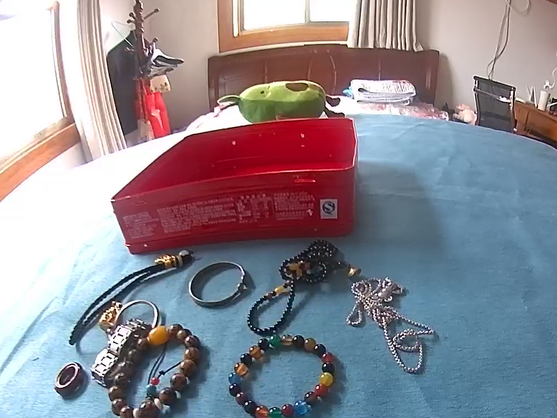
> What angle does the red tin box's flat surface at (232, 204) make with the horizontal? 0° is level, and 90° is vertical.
85°
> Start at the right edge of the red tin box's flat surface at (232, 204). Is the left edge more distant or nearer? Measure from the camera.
More distant
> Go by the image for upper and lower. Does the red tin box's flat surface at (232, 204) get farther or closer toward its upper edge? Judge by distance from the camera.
Closer
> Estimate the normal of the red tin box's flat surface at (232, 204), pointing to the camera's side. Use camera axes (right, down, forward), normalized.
(-0.15, 0.38, -0.91)
